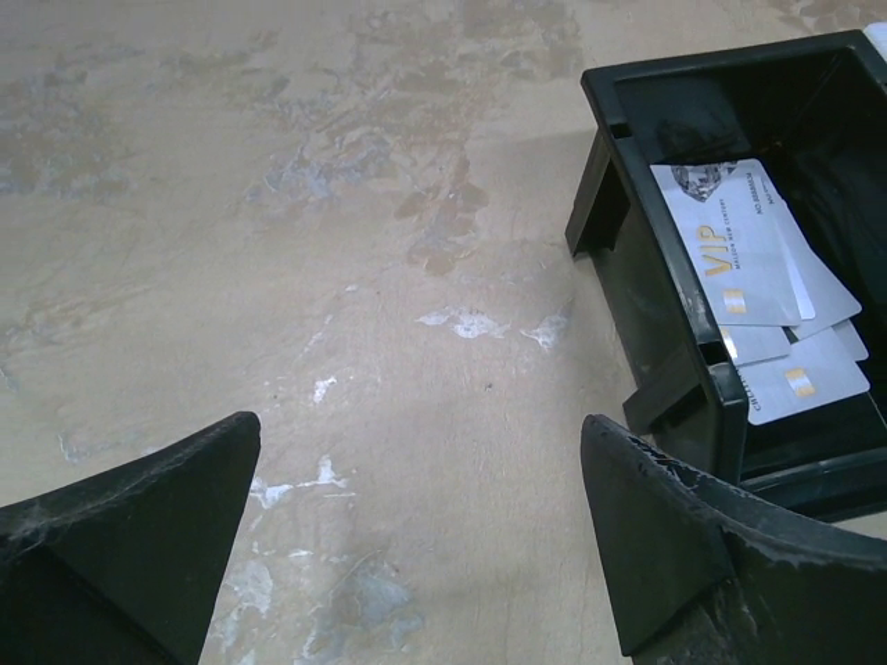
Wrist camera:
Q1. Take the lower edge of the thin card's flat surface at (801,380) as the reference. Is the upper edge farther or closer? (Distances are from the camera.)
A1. farther

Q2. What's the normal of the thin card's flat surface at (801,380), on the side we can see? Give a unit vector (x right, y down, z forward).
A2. x=-0.01, y=-0.41, z=-0.91

